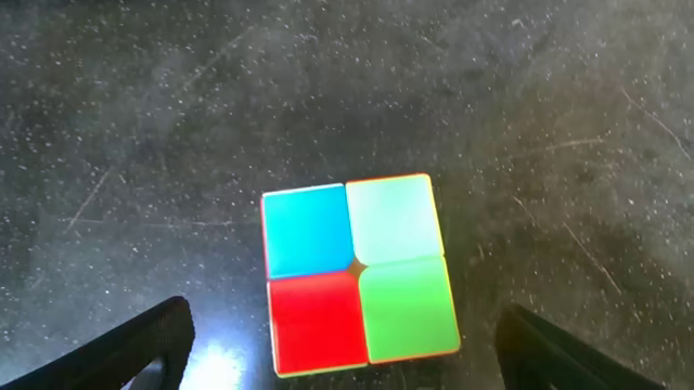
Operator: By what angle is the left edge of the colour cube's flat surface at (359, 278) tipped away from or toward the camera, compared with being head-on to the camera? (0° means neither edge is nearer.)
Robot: 2 degrees toward.
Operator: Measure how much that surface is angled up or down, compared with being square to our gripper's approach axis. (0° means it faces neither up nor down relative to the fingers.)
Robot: 41 degrees up.
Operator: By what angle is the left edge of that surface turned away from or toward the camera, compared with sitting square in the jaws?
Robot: 0 degrees.
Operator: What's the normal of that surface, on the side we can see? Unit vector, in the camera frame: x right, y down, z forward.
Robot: [0.00, -0.23, -0.97]
